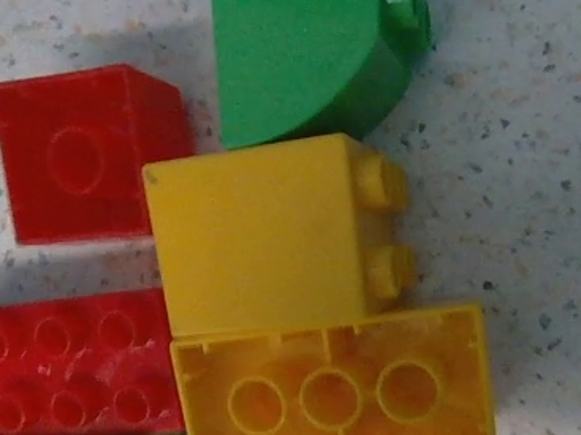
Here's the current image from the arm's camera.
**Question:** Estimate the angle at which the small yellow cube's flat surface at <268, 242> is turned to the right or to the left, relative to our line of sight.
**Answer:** 22° left

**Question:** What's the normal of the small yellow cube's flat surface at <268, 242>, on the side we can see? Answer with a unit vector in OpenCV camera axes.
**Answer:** [-0.34, -0.03, -0.94]

